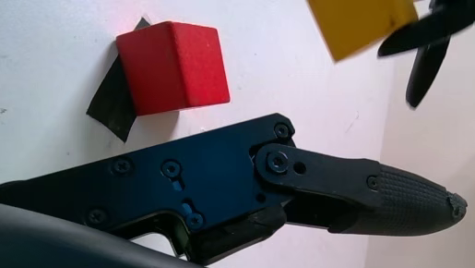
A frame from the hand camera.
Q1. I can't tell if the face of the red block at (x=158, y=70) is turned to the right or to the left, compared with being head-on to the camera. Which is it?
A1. left

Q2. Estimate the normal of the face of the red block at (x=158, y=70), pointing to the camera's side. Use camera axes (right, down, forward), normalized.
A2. (-0.57, 0.19, -0.80)

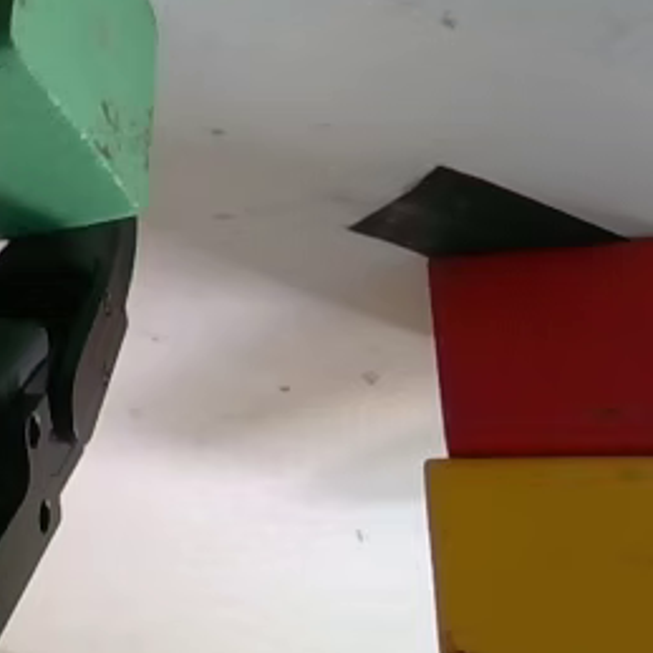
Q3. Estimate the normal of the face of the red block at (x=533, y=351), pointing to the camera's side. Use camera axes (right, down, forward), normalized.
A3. (-0.19, -0.50, -0.85)

